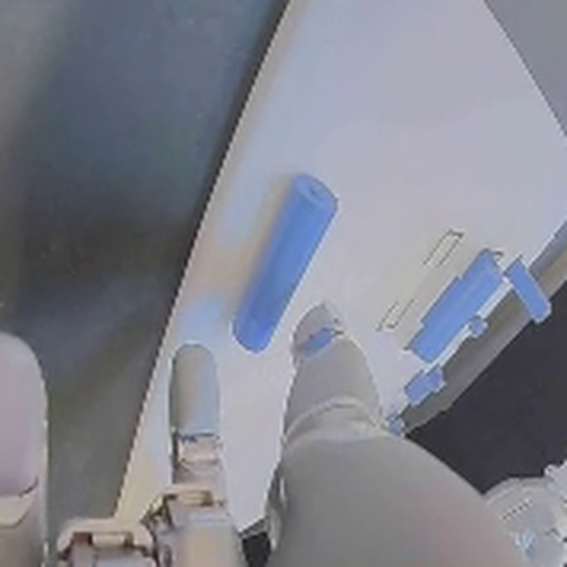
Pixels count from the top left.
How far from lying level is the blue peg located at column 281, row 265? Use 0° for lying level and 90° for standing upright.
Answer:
2°
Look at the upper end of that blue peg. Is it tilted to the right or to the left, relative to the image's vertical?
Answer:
to the right
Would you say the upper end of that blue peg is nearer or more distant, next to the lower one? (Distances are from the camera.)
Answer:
nearer
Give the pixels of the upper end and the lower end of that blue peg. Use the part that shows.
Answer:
column 319, row 182 and column 245, row 347
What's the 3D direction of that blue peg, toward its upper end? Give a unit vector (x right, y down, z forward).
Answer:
(0.42, -0.74, -0.53)
